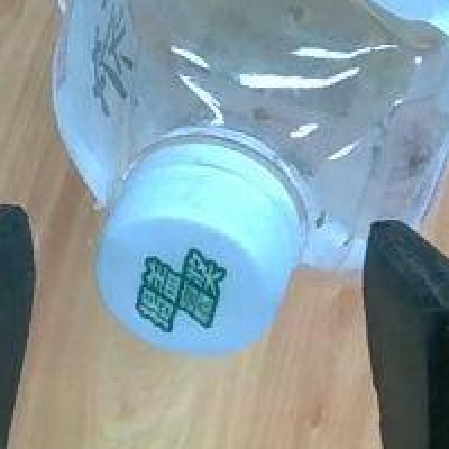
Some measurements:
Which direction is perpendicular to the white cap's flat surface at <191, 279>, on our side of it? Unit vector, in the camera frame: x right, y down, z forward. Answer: [-0.16, 0.42, -0.89]
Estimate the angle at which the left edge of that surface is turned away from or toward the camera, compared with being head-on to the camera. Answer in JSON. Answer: {"direction": "away", "degrees": 12}
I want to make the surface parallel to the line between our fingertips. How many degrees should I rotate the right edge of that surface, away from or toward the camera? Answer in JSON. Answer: {"turn": "away", "degrees": 8}
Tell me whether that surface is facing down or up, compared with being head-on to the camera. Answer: down
